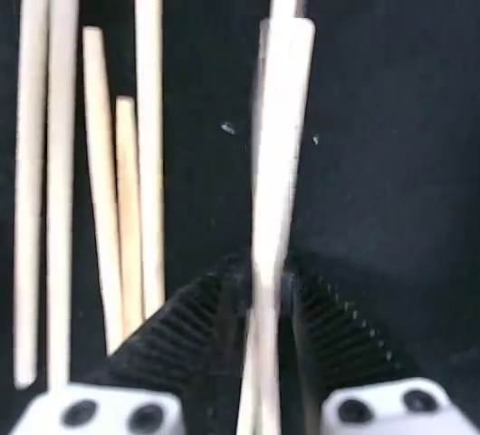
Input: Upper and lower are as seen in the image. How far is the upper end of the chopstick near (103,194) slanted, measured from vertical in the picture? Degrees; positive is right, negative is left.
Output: -4
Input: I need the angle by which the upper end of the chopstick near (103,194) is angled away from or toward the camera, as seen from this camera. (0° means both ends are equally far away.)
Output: 18° toward the camera
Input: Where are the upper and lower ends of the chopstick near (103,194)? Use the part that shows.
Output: (91,27) and (115,352)
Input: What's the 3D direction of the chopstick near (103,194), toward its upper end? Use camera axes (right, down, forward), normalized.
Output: x=0.03, y=-0.94, z=-0.33
